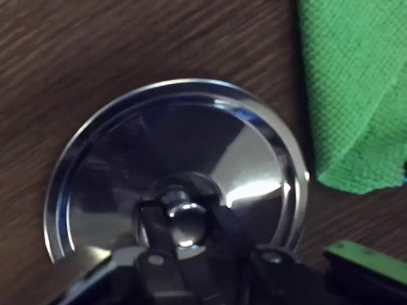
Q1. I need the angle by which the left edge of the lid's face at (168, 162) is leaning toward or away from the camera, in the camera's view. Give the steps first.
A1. Normal (right, down, forward): [0.24, 0.28, -0.93]
Result: toward the camera by 11°

